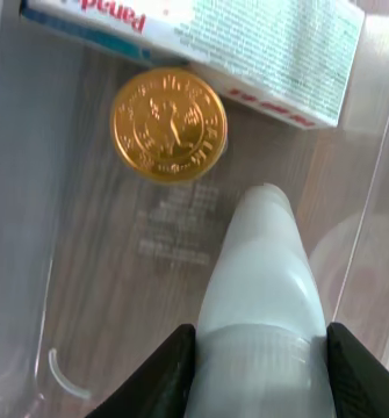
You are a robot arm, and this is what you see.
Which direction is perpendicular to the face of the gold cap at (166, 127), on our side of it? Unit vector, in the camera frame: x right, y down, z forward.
(-0.02, 0.19, -0.98)

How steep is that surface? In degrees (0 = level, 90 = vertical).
3°

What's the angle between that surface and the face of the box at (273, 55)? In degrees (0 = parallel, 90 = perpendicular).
26°

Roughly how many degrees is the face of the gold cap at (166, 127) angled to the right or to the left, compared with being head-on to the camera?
5° to the left

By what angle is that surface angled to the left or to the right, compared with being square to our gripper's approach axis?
9° to the right

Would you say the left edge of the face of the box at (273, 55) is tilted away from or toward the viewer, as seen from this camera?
toward the viewer

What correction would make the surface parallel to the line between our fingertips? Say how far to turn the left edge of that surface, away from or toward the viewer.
turn it 35° away from the viewer

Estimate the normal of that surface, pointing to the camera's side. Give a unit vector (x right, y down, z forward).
(0.42, 0.19, -0.88)

